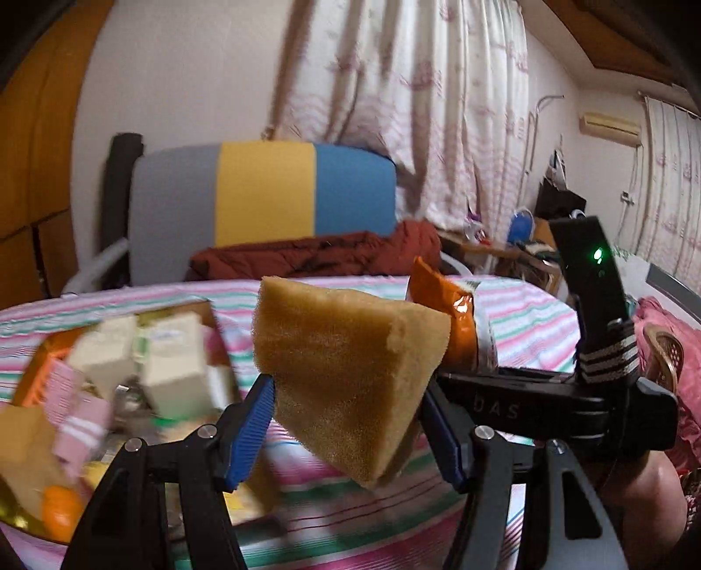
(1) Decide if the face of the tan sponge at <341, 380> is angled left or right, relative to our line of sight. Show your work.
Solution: Normal (right, down, forward): [-0.50, 0.05, -0.87]
Result: Left.
